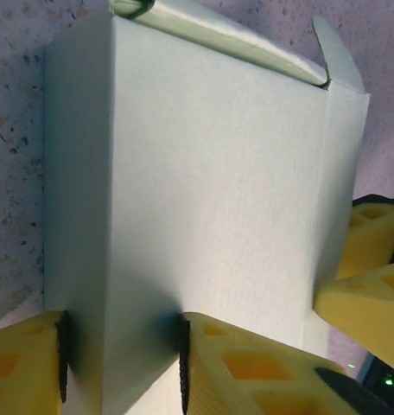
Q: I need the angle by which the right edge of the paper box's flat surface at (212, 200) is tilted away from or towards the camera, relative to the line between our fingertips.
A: Away by 37°
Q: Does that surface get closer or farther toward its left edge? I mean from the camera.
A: Closer
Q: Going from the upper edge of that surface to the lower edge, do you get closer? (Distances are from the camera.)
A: No
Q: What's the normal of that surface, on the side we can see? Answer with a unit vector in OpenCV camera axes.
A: x=0.76, y=0.14, z=-0.64
